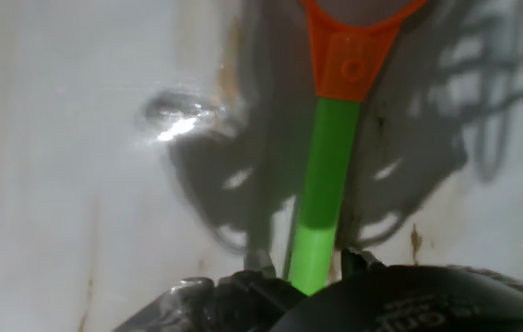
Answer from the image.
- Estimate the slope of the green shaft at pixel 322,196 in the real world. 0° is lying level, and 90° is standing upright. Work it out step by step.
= Ends: upper 340,100; lower 304,293
Axis, lower to upper (right, down, forward): [0.12, -0.94, -0.31]
Up: [0.11, 0.34, -0.94]
Result: 1 deg
